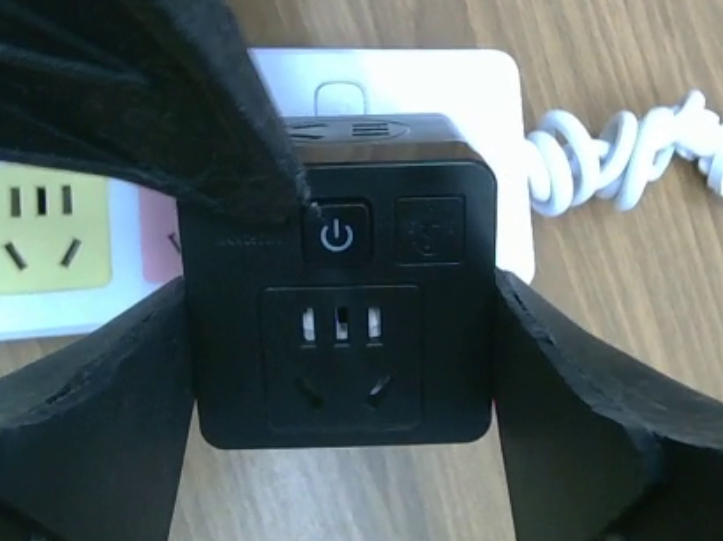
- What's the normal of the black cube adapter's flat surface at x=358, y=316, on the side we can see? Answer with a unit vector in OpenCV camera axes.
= (0.01, 0.34, -0.94)
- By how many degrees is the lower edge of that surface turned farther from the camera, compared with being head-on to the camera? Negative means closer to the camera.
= 23
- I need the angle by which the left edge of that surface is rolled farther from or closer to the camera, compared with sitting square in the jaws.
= closer by 2 degrees
